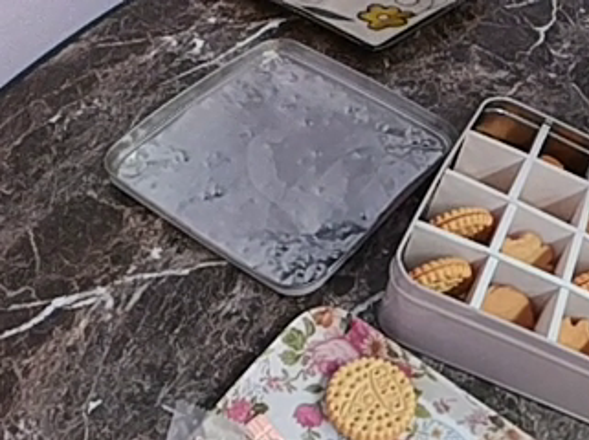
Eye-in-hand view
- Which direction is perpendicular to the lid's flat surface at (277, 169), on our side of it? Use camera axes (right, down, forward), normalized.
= x=0.03, y=-0.66, z=-0.75
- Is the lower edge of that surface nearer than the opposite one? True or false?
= true
